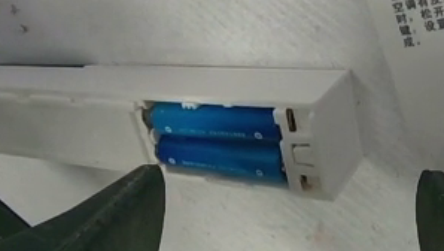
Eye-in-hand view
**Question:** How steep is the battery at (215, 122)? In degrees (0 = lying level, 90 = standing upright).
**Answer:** 2°.

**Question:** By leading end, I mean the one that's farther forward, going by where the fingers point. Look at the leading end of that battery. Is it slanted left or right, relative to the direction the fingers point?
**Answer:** Left.

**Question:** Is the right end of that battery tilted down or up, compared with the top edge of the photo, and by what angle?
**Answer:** 3° down.

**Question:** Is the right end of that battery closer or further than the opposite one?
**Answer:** Closer.

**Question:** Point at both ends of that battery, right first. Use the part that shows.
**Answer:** (281, 125) and (147, 118)

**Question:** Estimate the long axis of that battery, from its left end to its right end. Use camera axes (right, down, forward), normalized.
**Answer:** x=0.81, y=0.04, z=-0.59

